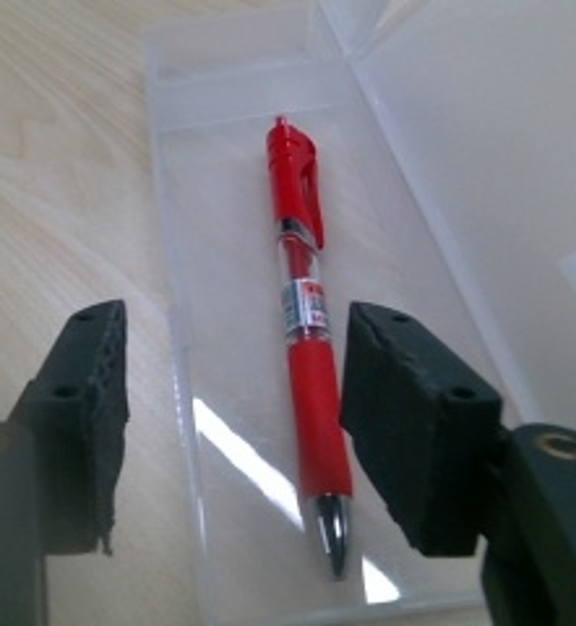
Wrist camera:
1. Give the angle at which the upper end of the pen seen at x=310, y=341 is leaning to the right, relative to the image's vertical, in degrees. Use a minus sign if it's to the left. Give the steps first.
Ends: upper x=285, y=117; lower x=336, y=577
Result: -6
